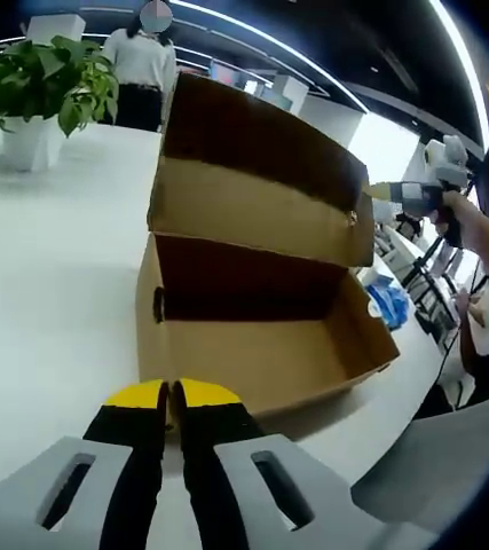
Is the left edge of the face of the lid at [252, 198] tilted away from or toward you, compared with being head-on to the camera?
Toward
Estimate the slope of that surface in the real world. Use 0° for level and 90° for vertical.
49°
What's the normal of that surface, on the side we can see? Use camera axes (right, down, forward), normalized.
[0.52, 0.09, -0.85]
